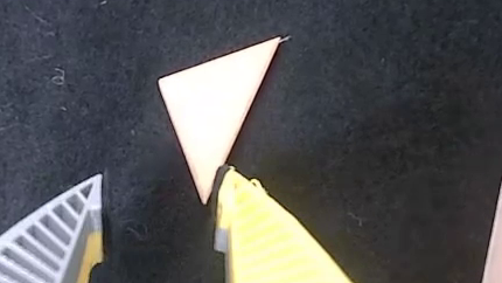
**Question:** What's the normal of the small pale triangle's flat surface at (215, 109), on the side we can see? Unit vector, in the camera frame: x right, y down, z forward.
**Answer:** [0.21, -0.01, -0.98]

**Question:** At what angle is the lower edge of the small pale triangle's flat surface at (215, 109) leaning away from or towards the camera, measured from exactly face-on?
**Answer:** 4 degrees towards

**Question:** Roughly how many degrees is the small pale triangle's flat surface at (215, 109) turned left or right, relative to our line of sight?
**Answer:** 9 degrees right

